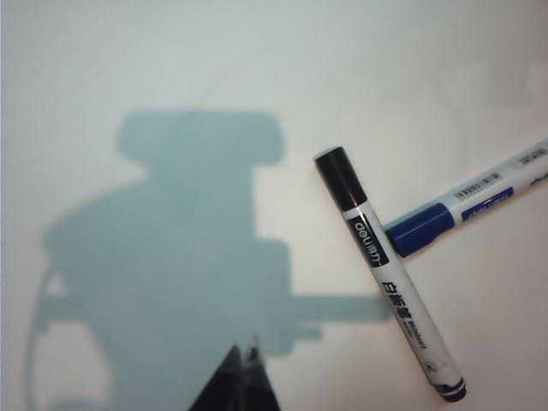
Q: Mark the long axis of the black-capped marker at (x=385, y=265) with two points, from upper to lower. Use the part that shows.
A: (x=325, y=151) and (x=457, y=401)
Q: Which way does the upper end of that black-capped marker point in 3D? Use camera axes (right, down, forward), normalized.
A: (-0.47, -0.88, -0.03)
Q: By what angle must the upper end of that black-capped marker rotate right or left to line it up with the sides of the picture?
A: turn it 28° right
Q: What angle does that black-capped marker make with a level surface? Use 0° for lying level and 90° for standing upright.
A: 1°
